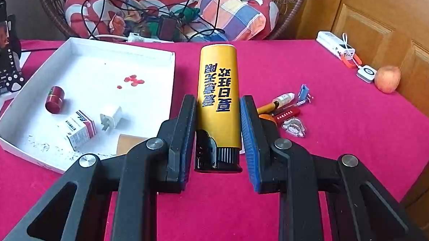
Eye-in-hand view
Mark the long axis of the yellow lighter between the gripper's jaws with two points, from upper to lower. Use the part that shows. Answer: column 218, row 43 and column 218, row 173
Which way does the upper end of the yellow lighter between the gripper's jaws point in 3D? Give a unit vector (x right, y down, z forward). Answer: x=0.00, y=-0.96, z=0.27
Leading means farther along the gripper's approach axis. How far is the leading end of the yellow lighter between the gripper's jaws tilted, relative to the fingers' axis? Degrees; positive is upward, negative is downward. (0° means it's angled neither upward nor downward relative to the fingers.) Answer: 41
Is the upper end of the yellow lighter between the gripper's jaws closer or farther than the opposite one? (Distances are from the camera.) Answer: Farther
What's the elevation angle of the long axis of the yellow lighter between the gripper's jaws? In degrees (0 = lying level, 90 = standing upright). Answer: 27 degrees
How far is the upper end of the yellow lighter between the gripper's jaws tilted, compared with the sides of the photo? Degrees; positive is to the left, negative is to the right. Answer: 0
